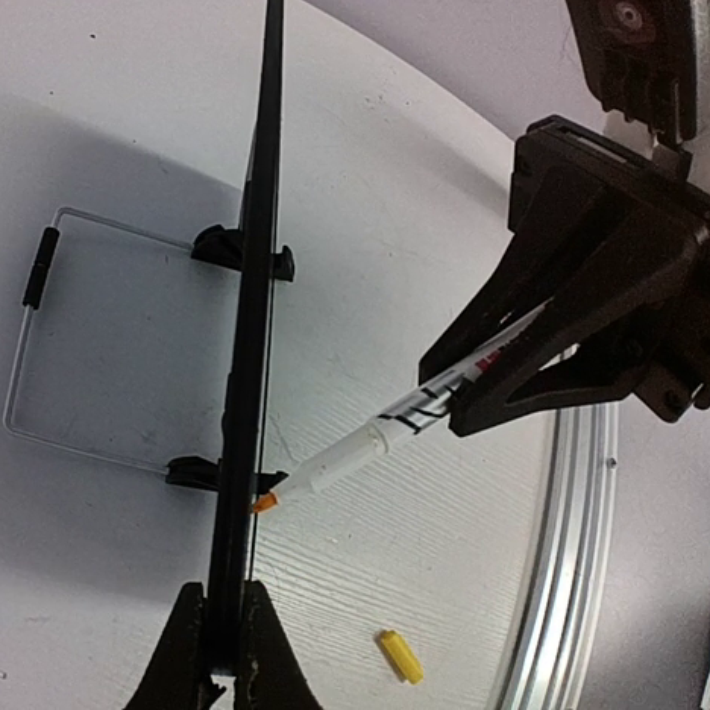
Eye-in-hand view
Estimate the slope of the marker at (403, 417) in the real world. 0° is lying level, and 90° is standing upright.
23°.
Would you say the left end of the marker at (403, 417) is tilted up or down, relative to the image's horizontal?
Down.
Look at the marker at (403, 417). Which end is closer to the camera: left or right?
The left end.
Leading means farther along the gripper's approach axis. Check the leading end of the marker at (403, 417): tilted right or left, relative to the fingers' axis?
Right.
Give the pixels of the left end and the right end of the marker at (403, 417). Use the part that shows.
(255, 514) and (545, 309)
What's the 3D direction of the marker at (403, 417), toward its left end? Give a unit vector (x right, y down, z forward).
x=-0.81, y=0.52, z=-0.27
